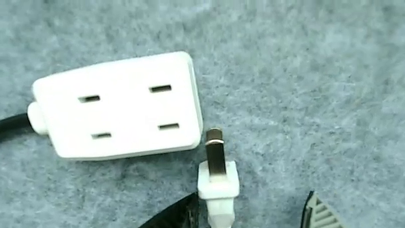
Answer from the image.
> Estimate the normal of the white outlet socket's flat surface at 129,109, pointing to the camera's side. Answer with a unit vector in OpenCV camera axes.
x=0.01, y=0.17, z=-0.99
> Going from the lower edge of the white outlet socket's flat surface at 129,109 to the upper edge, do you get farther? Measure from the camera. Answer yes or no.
no
